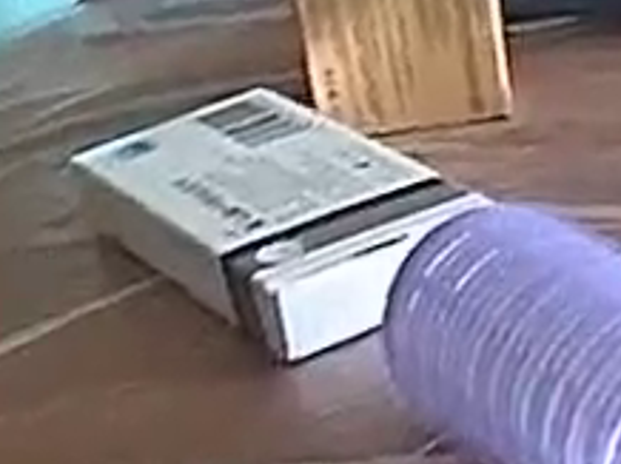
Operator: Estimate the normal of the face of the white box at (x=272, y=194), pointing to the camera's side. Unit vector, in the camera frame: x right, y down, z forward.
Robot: (-0.16, -0.89, -0.42)
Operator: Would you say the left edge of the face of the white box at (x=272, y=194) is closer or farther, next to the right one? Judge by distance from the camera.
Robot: farther
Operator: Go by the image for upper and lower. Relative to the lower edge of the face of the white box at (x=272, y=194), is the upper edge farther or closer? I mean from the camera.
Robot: farther
